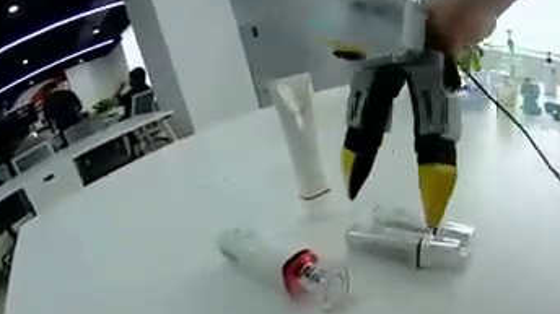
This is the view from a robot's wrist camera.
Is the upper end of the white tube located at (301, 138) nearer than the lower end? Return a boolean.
true
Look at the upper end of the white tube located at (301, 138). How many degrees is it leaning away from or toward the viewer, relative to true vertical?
2 degrees away
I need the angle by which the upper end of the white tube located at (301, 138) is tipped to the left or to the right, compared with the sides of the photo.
14 degrees left
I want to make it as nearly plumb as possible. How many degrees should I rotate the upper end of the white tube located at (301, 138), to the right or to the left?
turn it 2 degrees right
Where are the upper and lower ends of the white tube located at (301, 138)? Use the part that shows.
(285, 77) and (316, 199)
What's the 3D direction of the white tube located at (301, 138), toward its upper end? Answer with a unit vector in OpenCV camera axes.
(-0.24, -0.93, -0.27)
